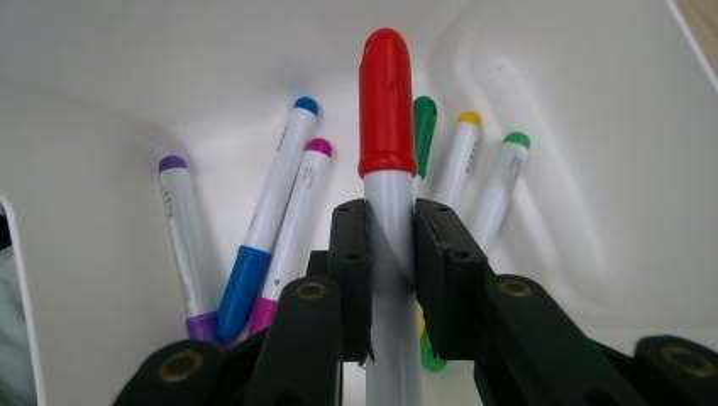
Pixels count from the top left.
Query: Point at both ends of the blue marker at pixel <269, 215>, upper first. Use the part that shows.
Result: <309, 98> and <225, 341>
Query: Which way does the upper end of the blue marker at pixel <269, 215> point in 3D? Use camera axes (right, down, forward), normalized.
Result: [0.27, -0.94, 0.22]
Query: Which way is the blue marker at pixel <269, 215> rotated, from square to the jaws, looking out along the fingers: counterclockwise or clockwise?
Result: Clockwise.
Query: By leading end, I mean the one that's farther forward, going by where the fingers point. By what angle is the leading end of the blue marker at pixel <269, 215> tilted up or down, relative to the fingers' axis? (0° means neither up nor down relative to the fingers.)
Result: Up by 59°.
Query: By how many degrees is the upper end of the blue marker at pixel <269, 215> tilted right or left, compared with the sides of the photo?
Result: Right by 19°.
